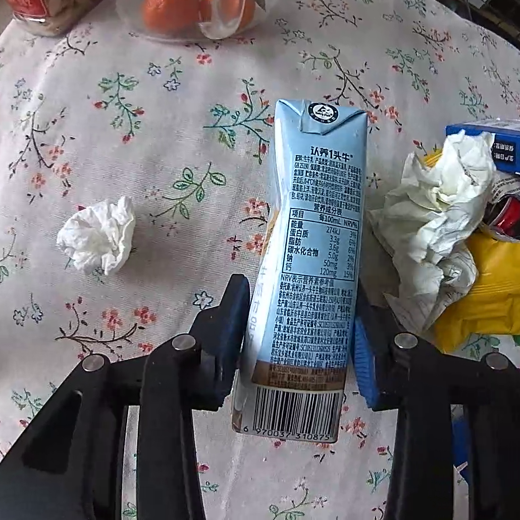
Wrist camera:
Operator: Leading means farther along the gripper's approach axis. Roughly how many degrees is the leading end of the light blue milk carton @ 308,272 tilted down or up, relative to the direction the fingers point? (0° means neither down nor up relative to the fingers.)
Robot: 58° up.
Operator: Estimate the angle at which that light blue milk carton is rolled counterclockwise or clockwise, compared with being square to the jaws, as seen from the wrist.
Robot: 8° clockwise.
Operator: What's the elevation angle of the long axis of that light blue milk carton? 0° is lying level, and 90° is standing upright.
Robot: 2°.
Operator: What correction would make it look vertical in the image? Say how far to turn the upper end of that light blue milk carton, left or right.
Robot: Turn it 7° left.
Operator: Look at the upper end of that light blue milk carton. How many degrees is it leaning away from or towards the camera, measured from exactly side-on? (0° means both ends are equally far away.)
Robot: 6° away from the camera.
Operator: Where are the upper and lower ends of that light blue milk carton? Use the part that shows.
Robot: 326,102 and 285,439
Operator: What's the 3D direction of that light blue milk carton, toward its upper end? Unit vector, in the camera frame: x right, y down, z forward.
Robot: x=0.15, y=-0.99, z=0.09
